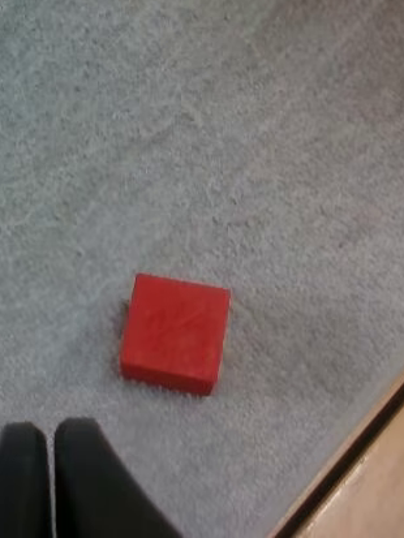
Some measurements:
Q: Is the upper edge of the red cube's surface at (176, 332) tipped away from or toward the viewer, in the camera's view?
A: Away.
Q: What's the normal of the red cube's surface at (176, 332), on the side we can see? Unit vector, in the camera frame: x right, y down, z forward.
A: (0.05, -0.26, -0.96)
